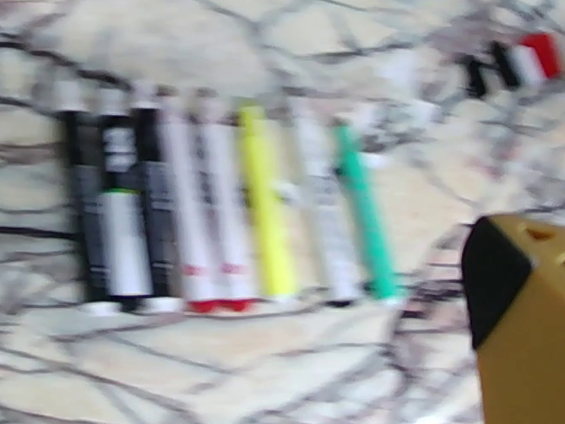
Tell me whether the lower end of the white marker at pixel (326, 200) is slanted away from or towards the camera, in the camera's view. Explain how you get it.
Ends: lower (350, 305); upper (299, 94)
Axis, upper to lower (right, down, forward): (0.21, 0.96, -0.16)
Result: Towards
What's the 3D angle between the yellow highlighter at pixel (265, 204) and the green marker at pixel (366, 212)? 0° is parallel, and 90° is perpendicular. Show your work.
Ends: upper (247, 105); lower (282, 301)
Axis, lower to upper (right, down, forward): (-0.18, -0.97, 0.17)
Other ends: upper (338, 120); lower (391, 302)
Other axis, lower to upper: (-0.23, -0.95, 0.19)
Result: 3 deg
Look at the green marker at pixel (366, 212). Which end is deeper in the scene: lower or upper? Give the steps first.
Ends: upper (338, 120); lower (391, 302)
Axis, lower to upper (right, down, forward): (-0.23, -0.95, 0.19)
Result: Upper
